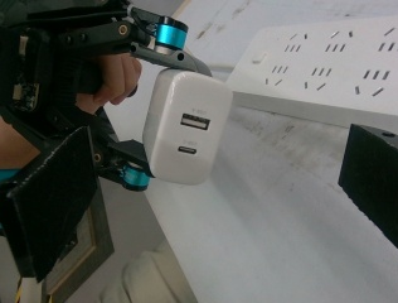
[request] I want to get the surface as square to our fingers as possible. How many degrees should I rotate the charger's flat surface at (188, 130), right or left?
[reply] turn it 7° left
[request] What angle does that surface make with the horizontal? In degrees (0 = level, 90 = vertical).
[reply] 67°
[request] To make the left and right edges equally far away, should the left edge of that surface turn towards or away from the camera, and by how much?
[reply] turn it 6° away from the camera
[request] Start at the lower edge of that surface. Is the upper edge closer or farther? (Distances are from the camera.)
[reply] closer
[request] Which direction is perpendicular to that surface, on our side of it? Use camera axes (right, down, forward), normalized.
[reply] x=0.14, y=0.28, z=-0.95
